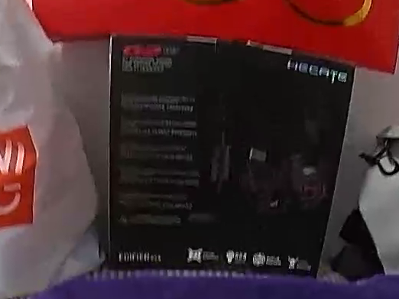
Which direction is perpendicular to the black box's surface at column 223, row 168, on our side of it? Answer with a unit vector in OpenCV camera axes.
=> (0.13, 0.15, -0.98)
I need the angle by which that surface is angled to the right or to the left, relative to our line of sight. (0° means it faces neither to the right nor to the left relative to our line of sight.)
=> 10 deg right.
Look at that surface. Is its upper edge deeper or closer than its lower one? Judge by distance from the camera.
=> Closer.
